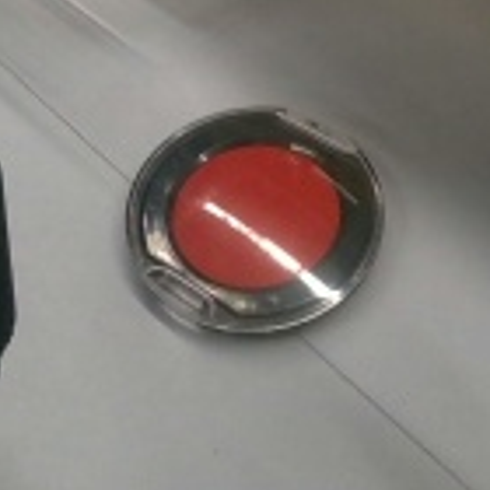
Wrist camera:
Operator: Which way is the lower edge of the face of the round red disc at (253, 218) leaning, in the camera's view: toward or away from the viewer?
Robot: toward
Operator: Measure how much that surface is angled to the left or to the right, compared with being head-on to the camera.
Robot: 6 deg left
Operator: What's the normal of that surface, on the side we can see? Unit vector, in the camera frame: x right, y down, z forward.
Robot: x=-0.09, y=-0.48, z=-0.87
